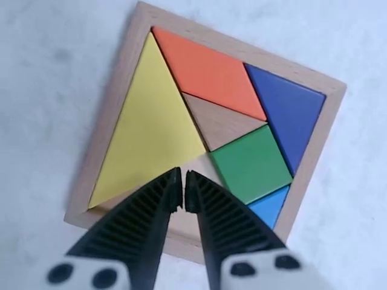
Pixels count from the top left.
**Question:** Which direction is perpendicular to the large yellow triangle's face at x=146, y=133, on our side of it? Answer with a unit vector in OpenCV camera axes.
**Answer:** x=0.03, y=0.08, z=-1.00

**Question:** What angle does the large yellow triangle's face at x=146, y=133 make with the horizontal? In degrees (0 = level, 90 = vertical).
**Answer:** 2°.

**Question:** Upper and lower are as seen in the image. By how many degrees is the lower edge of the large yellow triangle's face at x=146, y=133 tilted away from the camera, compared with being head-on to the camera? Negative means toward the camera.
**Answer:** 2

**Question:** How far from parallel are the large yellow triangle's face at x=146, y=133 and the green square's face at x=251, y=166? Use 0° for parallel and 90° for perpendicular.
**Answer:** 3°.

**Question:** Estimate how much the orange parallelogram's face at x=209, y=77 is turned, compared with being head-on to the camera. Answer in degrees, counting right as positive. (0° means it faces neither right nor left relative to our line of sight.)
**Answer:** 7

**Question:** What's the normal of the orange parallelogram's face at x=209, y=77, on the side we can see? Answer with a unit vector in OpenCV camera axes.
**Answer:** x=0.06, y=0.04, z=-1.00

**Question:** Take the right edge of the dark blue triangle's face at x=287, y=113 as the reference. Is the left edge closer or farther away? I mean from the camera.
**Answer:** Closer.

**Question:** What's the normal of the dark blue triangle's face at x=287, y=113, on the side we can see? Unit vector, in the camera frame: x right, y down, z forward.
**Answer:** x=0.08, y=0.03, z=-1.00

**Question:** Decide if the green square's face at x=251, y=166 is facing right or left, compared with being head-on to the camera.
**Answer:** Right.

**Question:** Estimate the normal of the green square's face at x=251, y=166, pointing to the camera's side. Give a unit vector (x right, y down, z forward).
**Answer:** x=0.07, y=0.04, z=-1.00

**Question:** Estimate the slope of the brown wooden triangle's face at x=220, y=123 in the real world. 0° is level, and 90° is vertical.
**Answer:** 1°.

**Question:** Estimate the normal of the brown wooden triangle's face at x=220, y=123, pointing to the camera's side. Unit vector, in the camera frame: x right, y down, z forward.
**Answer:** x=0.06, y=0.04, z=-1.00

